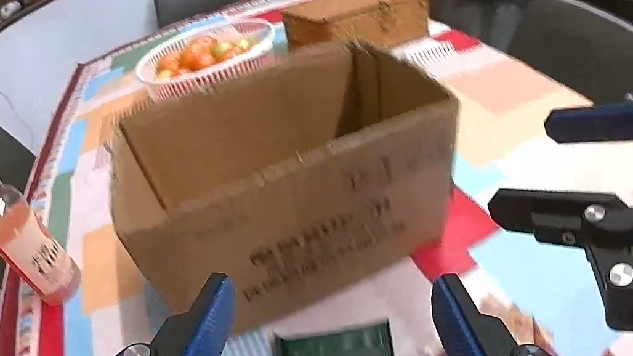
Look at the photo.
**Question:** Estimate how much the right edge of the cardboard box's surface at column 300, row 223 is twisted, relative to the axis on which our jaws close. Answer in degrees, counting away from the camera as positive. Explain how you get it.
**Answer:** Normal (right, down, forward): (0.39, 0.58, -0.71)
Line between the fingertips: (1.00, 0.01, -0.03)
Result: 25

